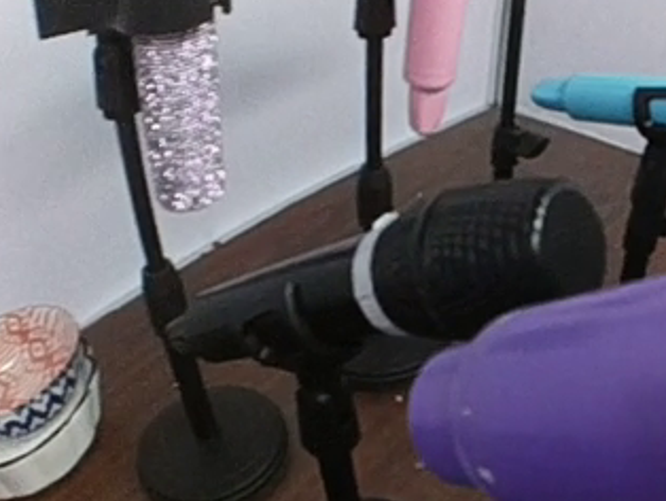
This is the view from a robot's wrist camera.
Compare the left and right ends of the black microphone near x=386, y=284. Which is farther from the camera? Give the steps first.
Ends: right x=601, y=225; left x=174, y=356
Axis, left to right (right, down, forward): x=0.58, y=-0.22, z=-0.78
Result: Left.

